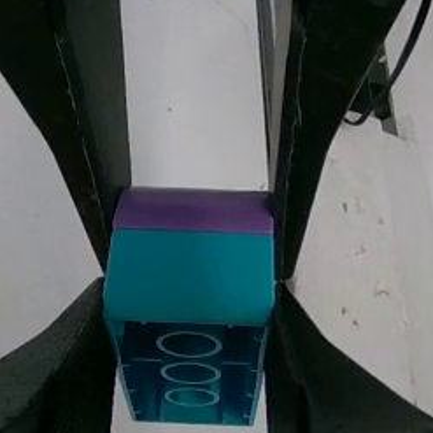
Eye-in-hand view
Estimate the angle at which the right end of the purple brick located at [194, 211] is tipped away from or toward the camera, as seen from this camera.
3° toward.
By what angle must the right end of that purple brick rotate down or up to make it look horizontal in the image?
Turn it 2° up.
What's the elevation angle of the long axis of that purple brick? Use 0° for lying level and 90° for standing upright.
25°.
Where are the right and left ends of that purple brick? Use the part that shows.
[273, 214] and [115, 208]
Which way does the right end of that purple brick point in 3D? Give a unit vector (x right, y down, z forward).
(1.00, 0.03, -0.02)
